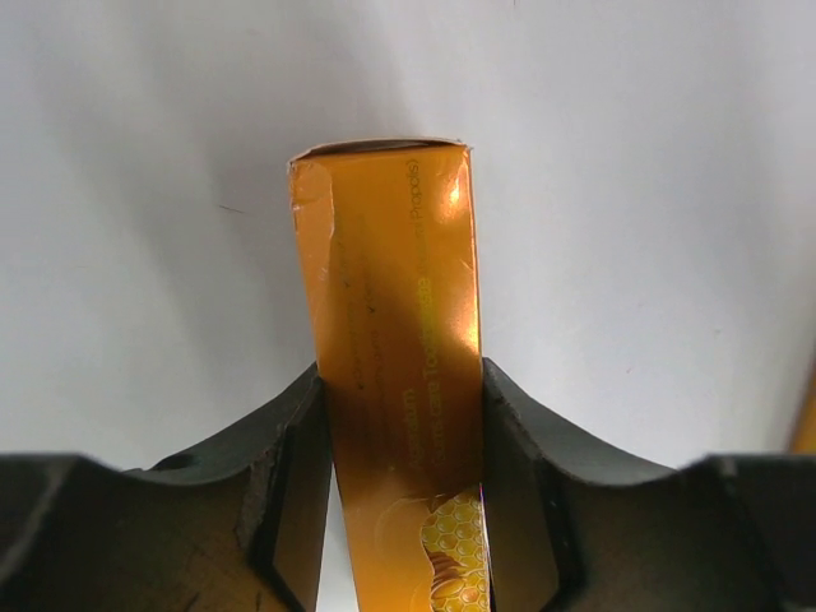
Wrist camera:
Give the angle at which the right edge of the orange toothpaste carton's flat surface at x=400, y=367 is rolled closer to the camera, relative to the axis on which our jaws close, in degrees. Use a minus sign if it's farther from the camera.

-2

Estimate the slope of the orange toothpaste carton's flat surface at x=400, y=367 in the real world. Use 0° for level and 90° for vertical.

11°.

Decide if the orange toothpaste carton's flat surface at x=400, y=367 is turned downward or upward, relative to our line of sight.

Downward.

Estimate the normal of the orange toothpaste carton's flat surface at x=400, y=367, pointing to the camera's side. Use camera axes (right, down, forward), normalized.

[0.04, 0.28, -0.96]

